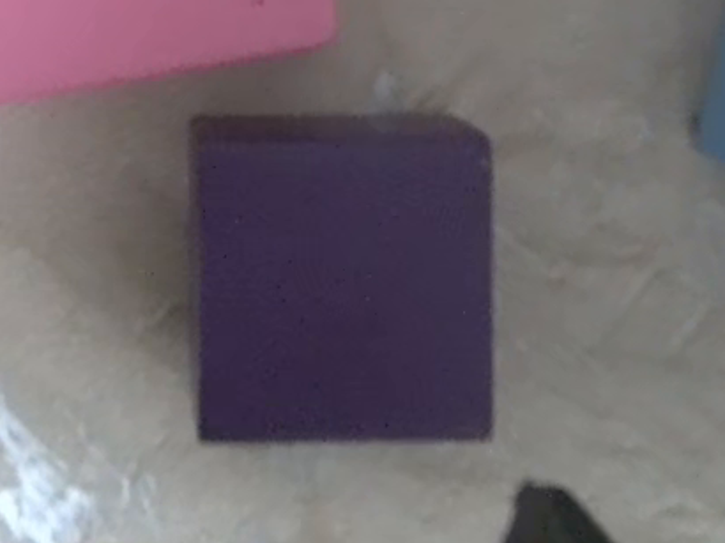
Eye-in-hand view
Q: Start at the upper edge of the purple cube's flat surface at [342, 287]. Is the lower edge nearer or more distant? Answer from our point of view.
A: more distant
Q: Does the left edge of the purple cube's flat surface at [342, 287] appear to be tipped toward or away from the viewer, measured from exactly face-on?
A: toward
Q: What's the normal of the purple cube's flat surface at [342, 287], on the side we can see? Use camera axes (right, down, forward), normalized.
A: [0.19, 0.26, -0.95]
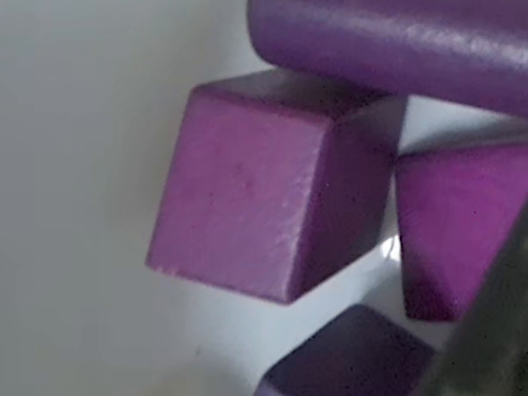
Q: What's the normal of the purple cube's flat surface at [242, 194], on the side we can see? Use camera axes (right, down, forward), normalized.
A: [-0.56, 0.21, -0.80]
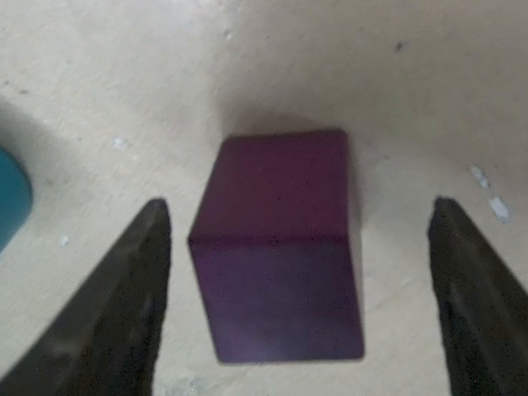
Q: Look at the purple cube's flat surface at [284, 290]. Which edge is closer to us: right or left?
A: right
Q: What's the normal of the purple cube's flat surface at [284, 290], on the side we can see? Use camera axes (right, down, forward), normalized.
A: [-0.14, 0.65, -0.75]
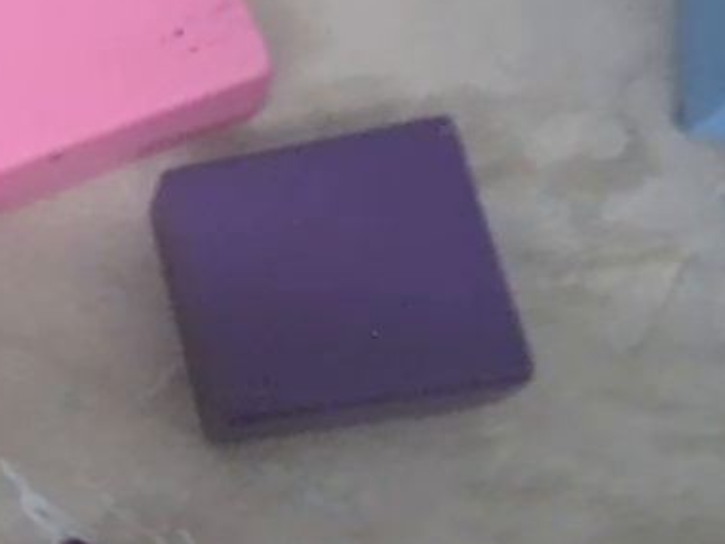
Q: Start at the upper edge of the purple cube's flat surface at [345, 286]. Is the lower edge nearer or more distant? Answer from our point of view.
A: nearer
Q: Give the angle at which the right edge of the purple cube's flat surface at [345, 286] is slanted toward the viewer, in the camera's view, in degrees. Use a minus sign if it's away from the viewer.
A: -12
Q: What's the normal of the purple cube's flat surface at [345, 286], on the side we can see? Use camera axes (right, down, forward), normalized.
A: [0.22, -0.28, -0.94]
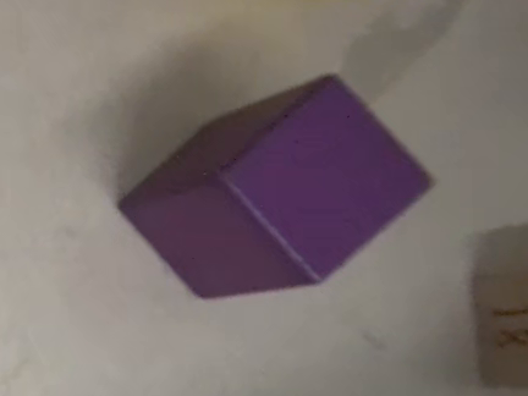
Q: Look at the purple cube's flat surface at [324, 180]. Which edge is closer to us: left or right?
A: left
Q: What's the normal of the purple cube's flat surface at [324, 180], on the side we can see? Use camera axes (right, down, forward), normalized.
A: [0.61, -0.15, -0.77]
